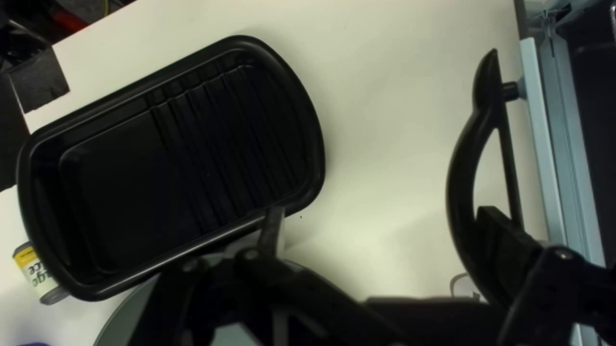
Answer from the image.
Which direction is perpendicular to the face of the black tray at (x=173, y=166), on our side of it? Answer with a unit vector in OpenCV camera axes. [-0.10, -0.06, -0.99]
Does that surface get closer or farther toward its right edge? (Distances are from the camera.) Closer
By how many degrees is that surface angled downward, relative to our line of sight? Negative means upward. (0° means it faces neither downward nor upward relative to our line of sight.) -5
